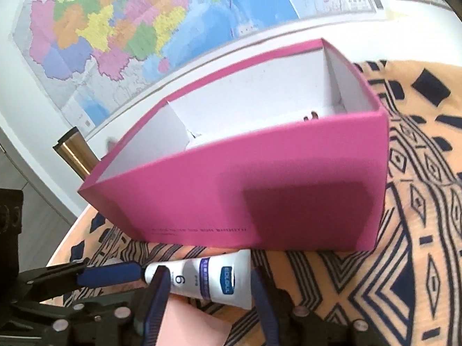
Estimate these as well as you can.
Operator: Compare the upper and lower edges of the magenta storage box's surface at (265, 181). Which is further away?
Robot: Lower.
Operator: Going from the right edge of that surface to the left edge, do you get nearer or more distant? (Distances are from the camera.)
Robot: More distant.
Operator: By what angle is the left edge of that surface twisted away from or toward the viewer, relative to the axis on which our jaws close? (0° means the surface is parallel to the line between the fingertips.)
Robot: Away by 20 deg.
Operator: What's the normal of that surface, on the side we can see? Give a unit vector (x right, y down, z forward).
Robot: x=-0.28, y=0.67, z=-0.69
